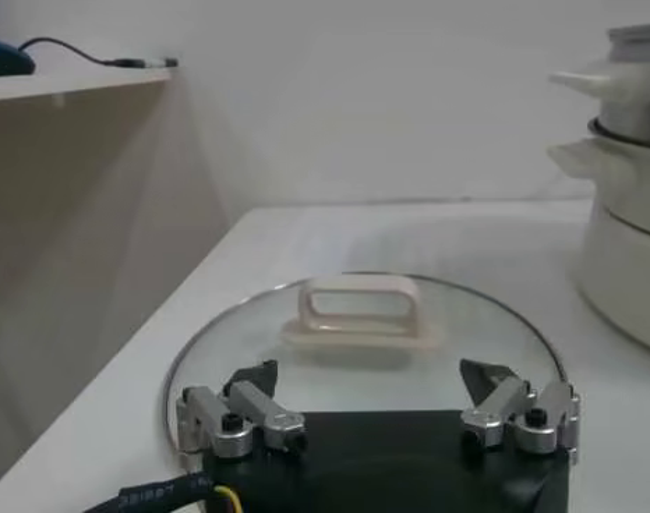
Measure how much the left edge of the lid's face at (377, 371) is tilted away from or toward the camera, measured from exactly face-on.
Away by 3°.
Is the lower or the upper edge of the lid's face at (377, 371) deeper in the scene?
Upper.
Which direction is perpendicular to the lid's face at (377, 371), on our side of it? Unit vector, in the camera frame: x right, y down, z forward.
[-0.09, -0.90, -0.42]
